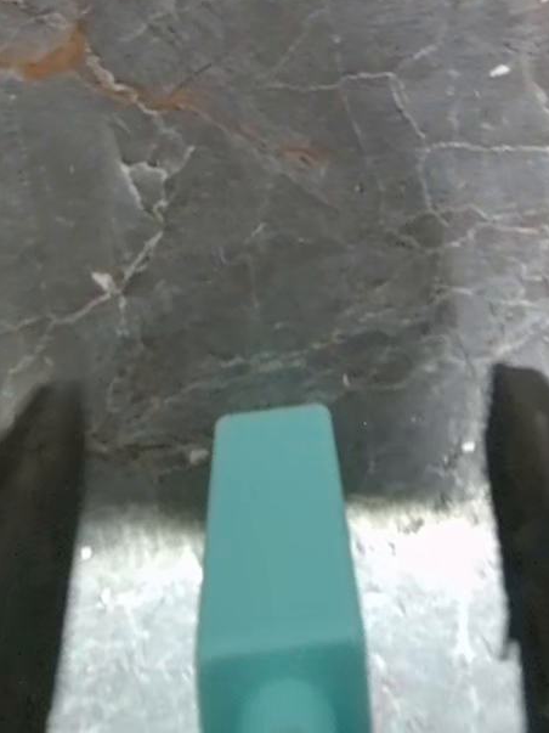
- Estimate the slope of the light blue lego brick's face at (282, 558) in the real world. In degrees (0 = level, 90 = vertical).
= 88 degrees.
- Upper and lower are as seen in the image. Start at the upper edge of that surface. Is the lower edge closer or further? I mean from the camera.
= Closer.
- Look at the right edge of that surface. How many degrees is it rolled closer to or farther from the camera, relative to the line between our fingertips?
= 4 degrees closer to the camera.
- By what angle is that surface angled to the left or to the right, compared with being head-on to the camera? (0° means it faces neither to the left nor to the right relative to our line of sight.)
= 8 degrees to the left.
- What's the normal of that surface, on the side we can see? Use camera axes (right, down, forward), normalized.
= [-0.08, -0.92, -0.38]
